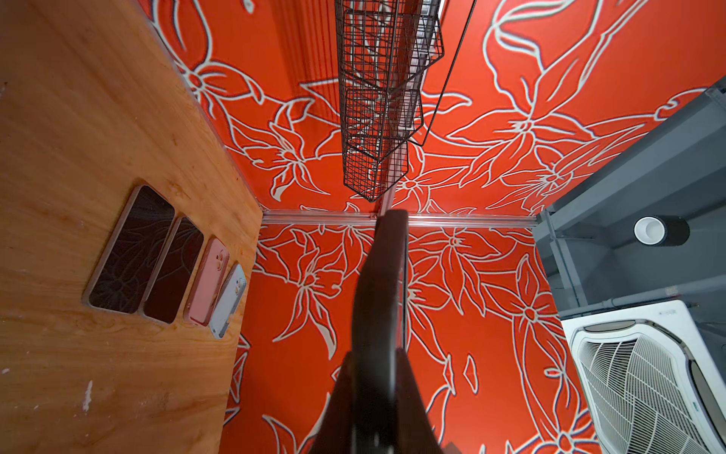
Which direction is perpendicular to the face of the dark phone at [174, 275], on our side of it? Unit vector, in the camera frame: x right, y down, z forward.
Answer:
(1.00, 0.02, 0.01)
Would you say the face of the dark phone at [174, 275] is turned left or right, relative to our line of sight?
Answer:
Right
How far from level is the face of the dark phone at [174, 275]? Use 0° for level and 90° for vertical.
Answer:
1°
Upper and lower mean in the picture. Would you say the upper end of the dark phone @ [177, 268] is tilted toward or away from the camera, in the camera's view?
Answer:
Away
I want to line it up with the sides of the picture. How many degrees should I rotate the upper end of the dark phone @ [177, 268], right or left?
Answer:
Turn it left by 22°
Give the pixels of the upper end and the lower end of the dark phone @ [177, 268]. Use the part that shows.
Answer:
[196, 220] and [155, 322]
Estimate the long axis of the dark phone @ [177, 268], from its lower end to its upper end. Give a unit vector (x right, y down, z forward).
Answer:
(0.02, -0.87, 0.50)
